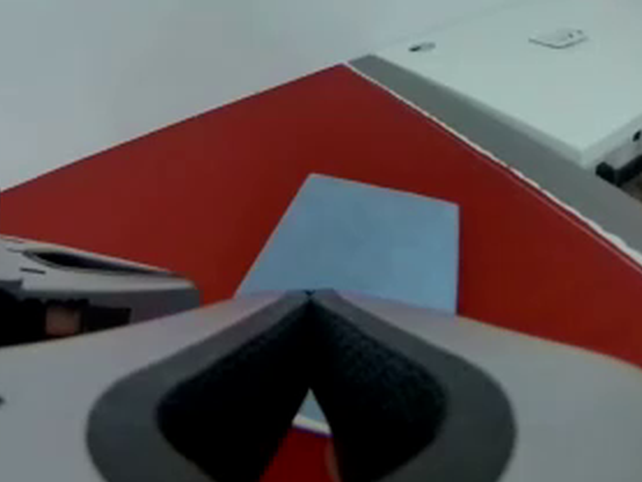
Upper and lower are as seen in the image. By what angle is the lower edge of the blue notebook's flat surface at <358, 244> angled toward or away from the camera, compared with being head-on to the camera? toward by 37°
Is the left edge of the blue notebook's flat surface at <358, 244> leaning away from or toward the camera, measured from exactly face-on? toward
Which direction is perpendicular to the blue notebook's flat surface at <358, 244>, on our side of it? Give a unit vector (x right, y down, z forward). (0.09, -0.60, -0.79)
